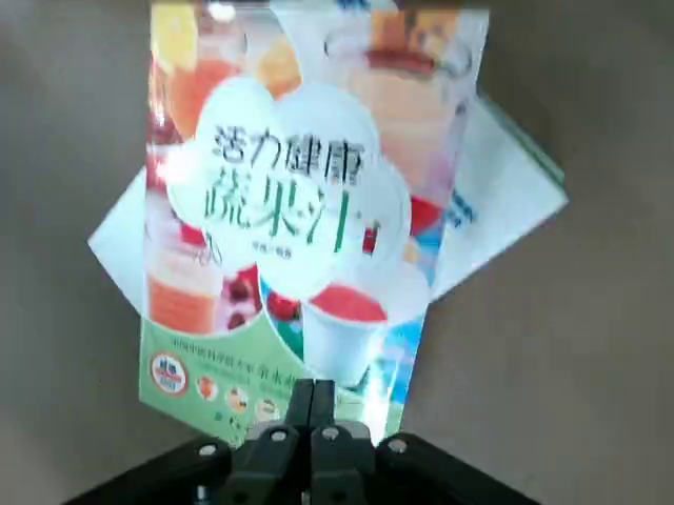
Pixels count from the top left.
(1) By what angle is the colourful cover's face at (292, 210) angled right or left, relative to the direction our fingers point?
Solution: left by 19 degrees
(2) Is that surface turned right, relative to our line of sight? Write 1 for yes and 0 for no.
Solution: 0
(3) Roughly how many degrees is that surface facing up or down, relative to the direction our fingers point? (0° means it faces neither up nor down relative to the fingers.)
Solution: down by 5 degrees
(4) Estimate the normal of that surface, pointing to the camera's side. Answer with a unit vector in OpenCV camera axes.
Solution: [-0.33, 0.19, -0.92]
